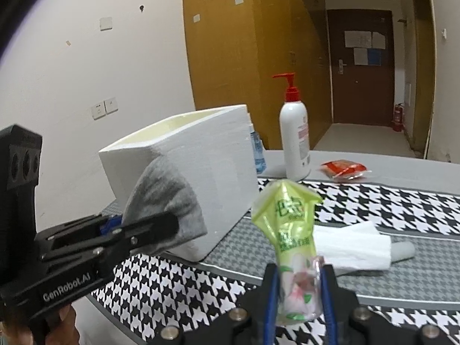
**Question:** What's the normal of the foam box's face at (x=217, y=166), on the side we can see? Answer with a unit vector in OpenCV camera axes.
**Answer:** [0.78, 0.08, -0.63]

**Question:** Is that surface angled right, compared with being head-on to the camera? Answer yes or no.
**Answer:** Yes

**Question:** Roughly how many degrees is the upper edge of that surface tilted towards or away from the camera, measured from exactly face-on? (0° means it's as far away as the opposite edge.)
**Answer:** Towards by 5 degrees

